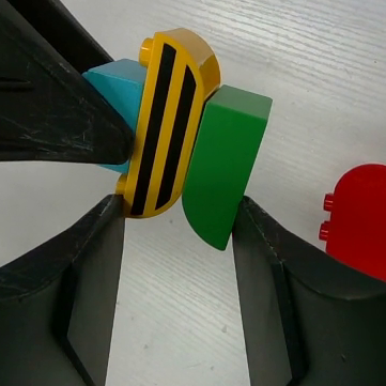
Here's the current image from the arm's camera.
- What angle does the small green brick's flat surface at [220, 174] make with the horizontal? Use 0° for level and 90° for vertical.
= 26 deg
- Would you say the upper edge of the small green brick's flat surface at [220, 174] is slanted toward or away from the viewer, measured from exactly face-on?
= toward
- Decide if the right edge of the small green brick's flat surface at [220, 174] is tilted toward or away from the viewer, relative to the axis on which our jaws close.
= toward
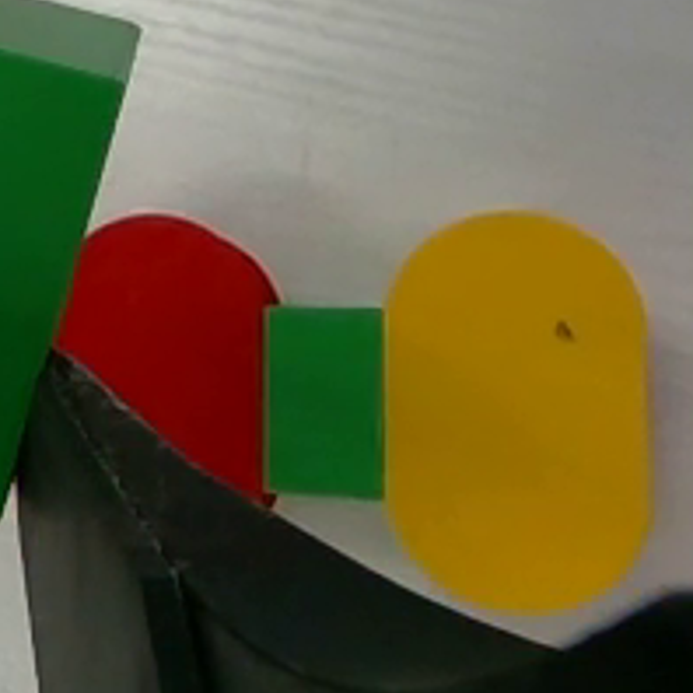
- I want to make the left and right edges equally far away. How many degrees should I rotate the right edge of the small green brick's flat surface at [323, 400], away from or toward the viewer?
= turn it away from the viewer by 5 deg
